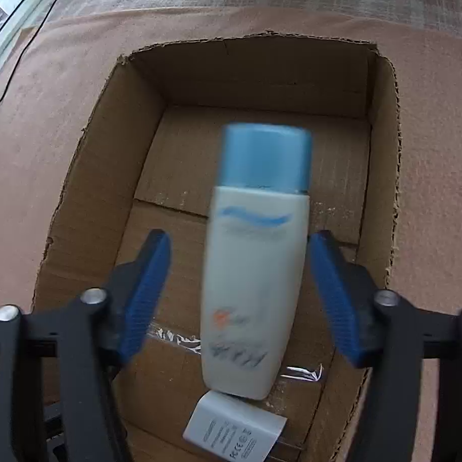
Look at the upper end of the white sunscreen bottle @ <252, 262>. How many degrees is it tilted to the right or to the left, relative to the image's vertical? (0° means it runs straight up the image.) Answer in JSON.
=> {"direction": "right", "degrees": 4}
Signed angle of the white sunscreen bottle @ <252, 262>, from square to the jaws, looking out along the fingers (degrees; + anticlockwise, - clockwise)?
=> -4
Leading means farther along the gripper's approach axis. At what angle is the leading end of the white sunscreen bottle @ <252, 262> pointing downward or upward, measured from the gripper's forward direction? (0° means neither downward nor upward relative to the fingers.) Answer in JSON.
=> {"direction": "up", "degrees": 59}
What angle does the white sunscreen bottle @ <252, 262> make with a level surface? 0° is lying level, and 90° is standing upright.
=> 6°
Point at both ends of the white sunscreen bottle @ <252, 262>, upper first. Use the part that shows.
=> <260, 124> and <242, 398>
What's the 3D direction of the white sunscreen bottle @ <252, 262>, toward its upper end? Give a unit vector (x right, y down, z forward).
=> x=0.07, y=-1.00, z=0.04
